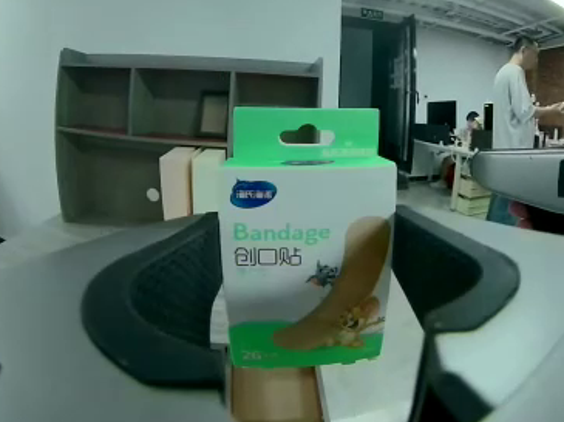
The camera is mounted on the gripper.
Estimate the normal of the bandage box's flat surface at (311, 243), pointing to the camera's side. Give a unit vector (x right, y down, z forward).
[-0.01, 0.30, -0.95]
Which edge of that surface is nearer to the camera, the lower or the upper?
Upper.
